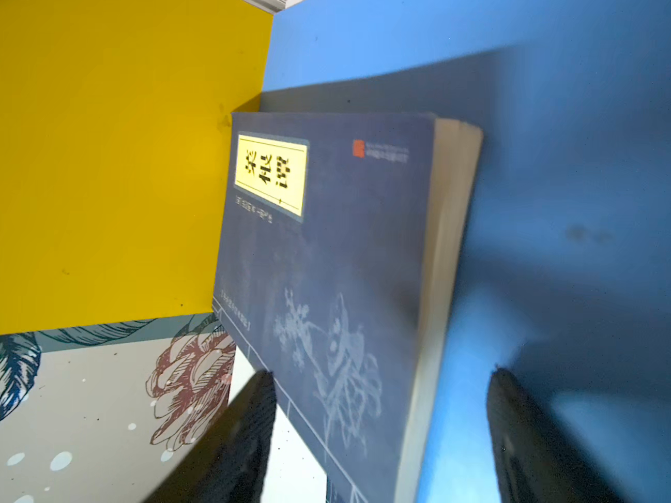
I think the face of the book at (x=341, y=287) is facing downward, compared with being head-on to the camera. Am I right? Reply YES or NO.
YES

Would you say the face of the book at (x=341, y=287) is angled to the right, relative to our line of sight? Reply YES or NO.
NO

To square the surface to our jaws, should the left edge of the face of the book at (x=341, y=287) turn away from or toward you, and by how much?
turn it 49° toward me

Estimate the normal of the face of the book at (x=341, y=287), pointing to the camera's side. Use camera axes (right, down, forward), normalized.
x=-0.82, y=0.09, z=-0.56

